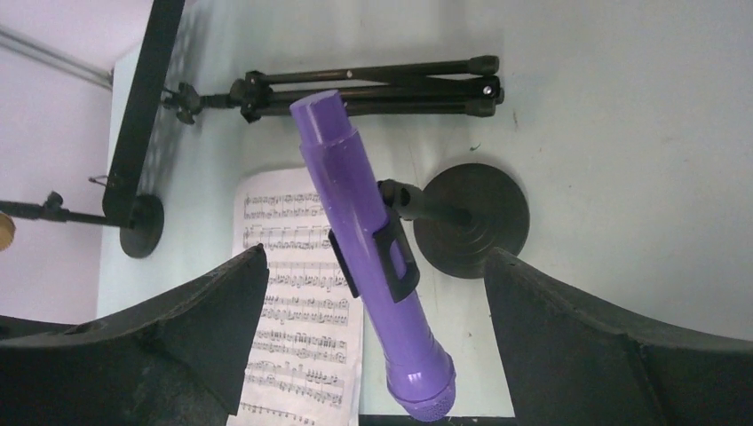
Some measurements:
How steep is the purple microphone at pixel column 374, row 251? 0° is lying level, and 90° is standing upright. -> 40 deg
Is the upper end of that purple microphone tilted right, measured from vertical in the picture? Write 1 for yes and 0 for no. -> 0
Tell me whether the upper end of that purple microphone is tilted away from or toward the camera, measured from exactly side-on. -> toward the camera
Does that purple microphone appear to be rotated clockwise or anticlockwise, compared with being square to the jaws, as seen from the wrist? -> anticlockwise
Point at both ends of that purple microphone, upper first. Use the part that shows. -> column 312, row 94 and column 440, row 418
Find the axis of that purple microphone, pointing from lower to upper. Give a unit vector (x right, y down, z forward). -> [-0.32, -0.86, -0.40]
